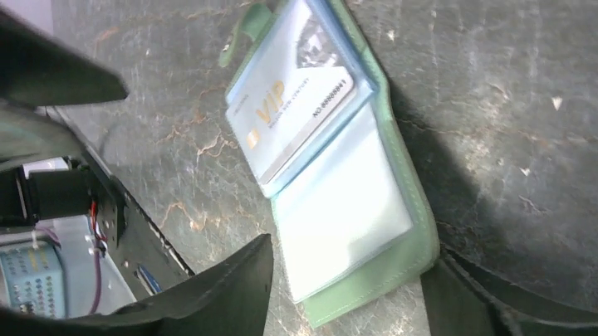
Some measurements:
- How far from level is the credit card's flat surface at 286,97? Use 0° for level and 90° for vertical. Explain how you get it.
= Normal (right, down, forward): x=-0.74, y=0.08, z=-0.67
Up: x=-0.76, y=0.06, z=-0.65
Result: 2°
